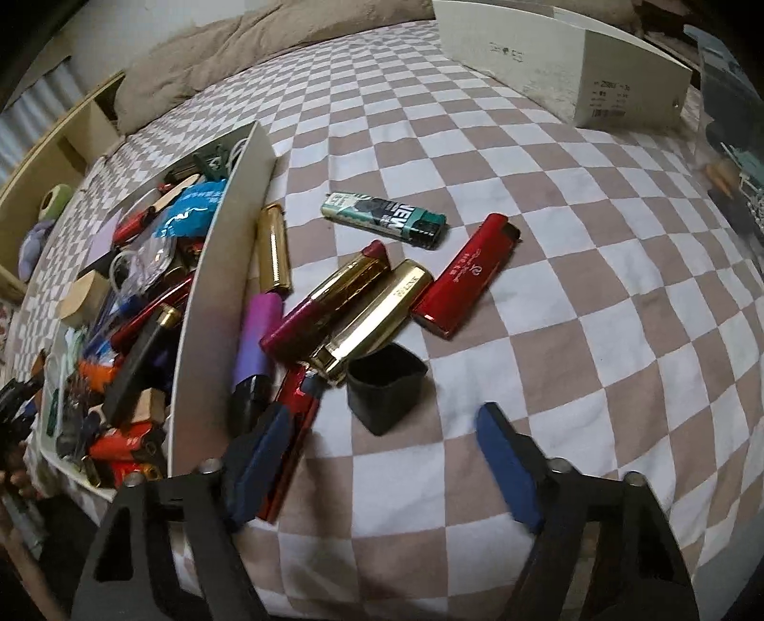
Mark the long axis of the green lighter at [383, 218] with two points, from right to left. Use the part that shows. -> [445, 237] and [322, 203]
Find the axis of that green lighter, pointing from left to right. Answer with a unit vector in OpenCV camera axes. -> (0.84, 0.38, -0.39)
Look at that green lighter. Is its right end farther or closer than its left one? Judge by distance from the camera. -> Closer
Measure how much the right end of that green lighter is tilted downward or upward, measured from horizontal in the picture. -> Downward by 16°
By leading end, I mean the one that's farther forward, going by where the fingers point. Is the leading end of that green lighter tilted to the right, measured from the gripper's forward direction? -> No
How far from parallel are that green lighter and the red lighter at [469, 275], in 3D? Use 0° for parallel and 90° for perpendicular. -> 82°
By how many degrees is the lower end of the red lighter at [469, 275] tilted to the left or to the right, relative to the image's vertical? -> To the left by 36°
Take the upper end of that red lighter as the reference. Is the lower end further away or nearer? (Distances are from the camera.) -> Nearer
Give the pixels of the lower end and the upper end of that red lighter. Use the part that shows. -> [428, 331] and [509, 218]
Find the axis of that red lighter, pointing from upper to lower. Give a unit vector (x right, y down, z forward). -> (-0.62, 0.75, -0.25)
